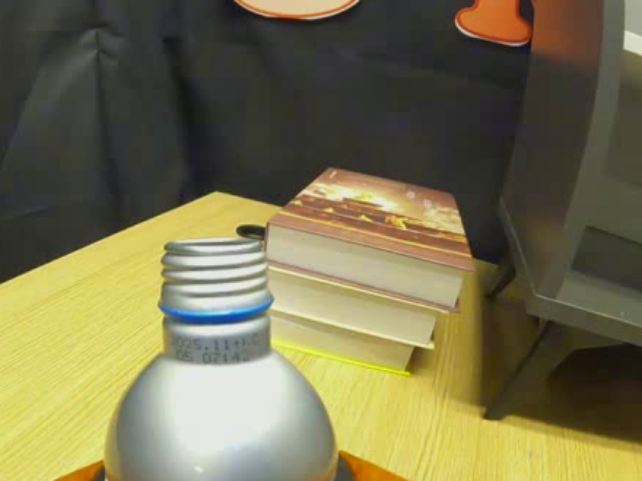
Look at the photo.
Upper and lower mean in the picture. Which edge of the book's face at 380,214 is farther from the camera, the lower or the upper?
upper
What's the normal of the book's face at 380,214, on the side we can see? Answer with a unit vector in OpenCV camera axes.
[0.16, -0.89, -0.42]
